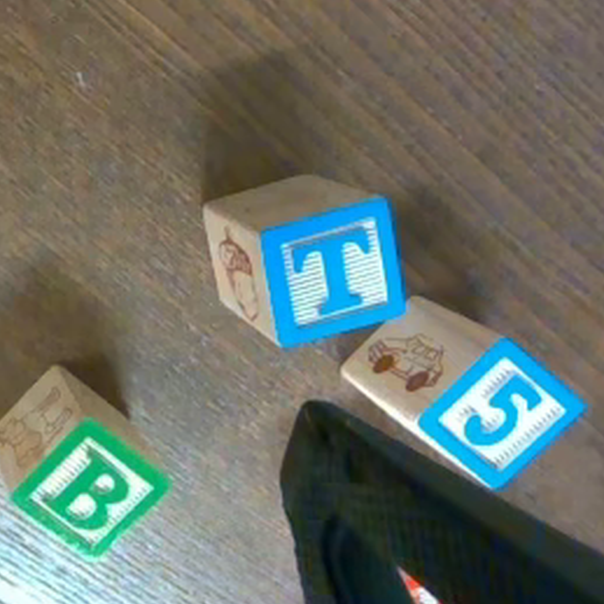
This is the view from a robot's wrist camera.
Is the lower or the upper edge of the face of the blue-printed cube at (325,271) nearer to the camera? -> Upper
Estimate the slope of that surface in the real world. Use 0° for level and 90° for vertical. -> 1 degree
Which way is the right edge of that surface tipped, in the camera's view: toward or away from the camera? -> Away
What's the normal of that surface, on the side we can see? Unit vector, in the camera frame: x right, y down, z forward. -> x=0.46, y=0.32, z=-0.83
